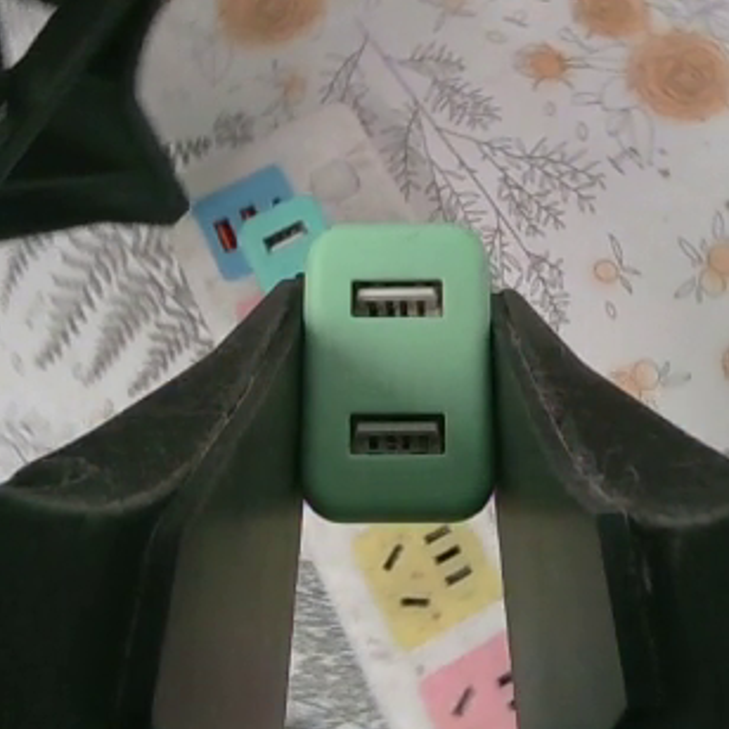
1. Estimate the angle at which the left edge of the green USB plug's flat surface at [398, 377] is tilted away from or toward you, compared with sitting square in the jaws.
2° toward
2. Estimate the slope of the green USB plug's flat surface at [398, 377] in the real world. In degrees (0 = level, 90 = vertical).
18°
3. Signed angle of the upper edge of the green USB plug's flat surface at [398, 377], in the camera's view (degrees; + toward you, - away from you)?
2
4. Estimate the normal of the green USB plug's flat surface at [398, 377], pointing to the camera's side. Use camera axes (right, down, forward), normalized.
(-0.01, 0.02, -1.00)
